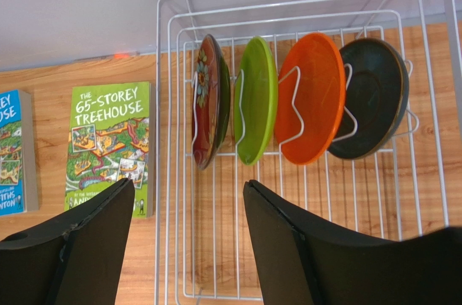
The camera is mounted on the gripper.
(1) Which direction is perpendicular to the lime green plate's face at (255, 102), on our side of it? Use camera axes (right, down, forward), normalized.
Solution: x=-0.96, y=-0.02, z=-0.28
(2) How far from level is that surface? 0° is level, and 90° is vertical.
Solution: 74 deg
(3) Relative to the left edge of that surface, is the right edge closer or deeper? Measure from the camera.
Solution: Closer
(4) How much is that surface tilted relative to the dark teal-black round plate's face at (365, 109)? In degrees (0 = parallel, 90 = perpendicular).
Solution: 12 deg
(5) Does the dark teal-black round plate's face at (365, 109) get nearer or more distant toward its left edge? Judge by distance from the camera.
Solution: More distant
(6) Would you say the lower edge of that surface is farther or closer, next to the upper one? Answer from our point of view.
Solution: Closer
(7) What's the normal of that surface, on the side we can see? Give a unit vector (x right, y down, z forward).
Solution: x=-0.88, y=-0.08, z=-0.46
